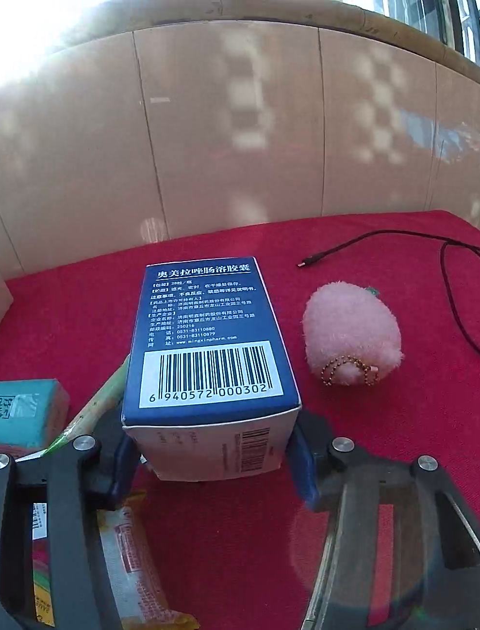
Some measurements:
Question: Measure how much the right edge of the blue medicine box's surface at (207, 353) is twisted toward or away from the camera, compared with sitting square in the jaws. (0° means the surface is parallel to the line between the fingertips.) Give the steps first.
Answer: Normal (right, down, forward): (0.01, -0.75, -0.66)
Line between the fingertips: (1.00, 0.00, 0.10)
Result: 3 degrees toward the camera

